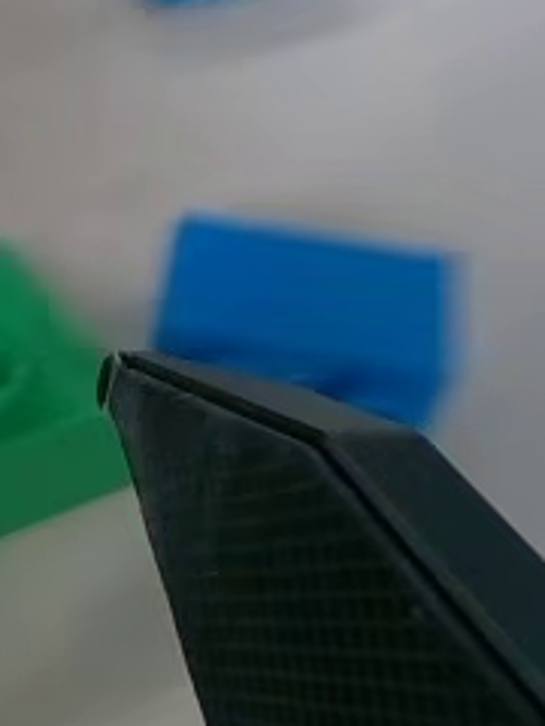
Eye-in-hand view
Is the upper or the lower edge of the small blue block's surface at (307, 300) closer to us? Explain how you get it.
Normal (right, down, forward): (0.14, -0.52, -0.84)
Result: the lower edge
